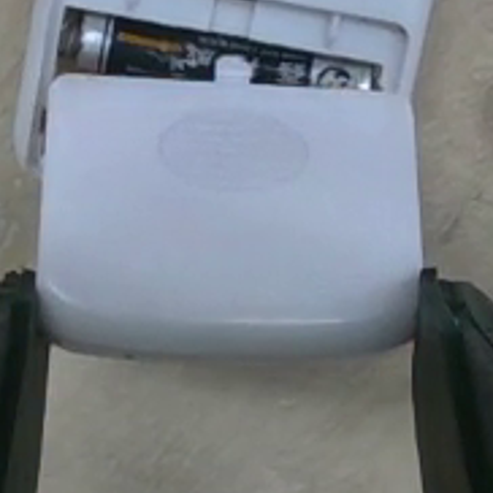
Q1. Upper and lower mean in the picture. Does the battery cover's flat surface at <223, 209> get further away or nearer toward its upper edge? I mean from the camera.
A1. Further away.

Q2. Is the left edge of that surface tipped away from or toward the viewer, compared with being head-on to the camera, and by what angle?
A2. 7° toward.

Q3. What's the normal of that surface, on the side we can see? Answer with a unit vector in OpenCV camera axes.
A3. (0.13, -0.24, -0.96)

